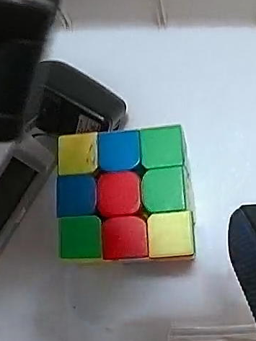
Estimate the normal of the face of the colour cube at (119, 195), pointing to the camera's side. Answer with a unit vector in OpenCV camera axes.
(-0.17, -0.23, -0.96)
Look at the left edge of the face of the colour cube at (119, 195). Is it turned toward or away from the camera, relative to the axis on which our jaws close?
away from the camera
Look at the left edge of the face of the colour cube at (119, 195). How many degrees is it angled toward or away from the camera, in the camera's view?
away from the camera by 11°
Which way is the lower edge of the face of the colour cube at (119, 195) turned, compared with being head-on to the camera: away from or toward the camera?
toward the camera
